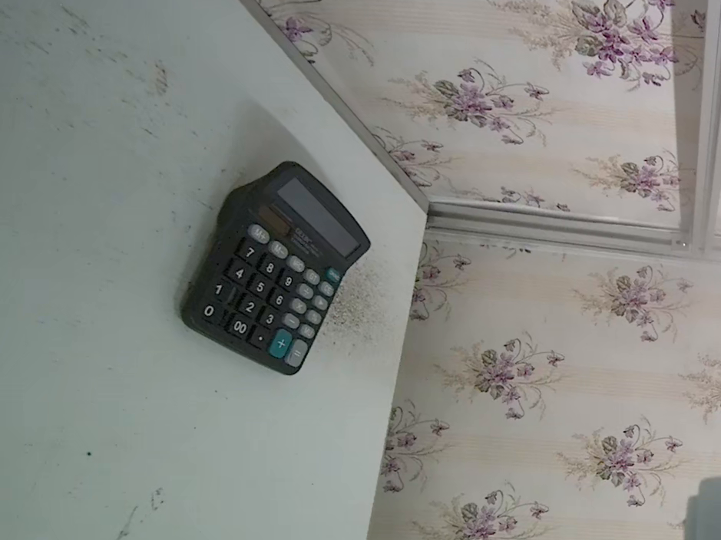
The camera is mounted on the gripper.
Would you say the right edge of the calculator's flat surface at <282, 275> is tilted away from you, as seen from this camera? yes
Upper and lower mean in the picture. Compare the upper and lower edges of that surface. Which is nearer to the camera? the upper edge
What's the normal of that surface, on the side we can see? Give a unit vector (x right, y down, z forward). x=0.81, y=0.16, z=-0.57
